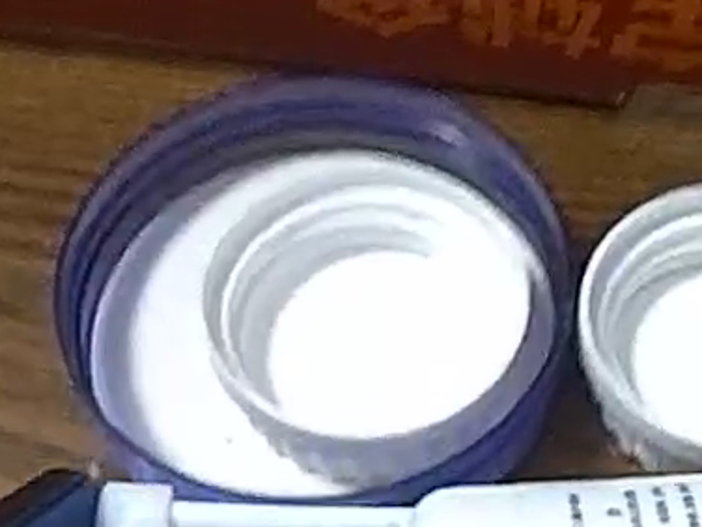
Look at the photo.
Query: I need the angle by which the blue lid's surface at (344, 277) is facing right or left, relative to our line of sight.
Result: 10 degrees left
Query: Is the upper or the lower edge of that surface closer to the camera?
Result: lower
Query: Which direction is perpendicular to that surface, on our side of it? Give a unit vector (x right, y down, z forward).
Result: (-0.13, -0.58, -0.80)
